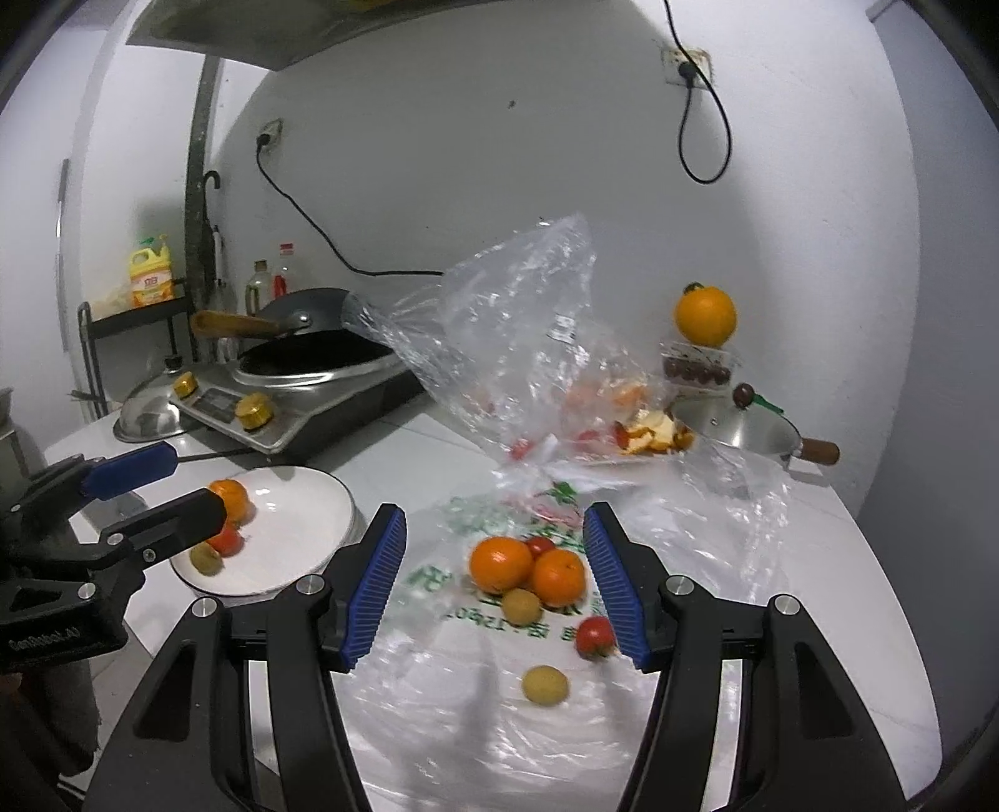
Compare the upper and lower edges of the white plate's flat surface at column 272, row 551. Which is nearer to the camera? The lower edge.
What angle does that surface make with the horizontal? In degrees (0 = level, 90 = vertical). 0°.
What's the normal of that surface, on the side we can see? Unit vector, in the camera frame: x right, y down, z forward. (0.02, -0.93, -0.37)
